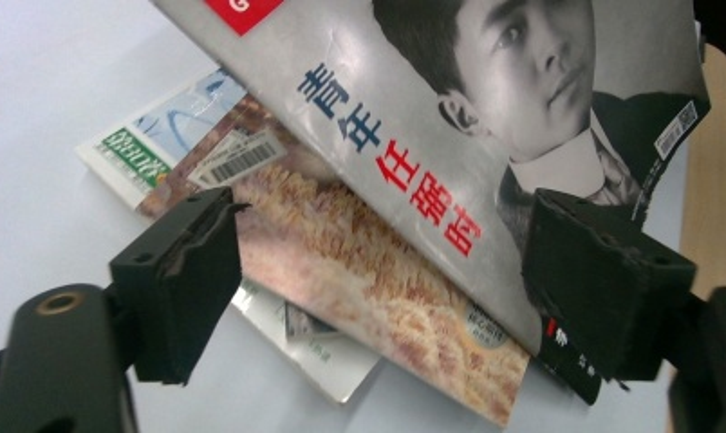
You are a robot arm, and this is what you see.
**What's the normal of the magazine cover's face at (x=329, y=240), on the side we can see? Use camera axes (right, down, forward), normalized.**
(0.11, -0.47, -0.87)

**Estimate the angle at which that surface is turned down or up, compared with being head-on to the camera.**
25 degrees up

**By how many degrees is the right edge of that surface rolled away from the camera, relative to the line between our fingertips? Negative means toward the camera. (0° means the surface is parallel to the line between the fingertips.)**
6

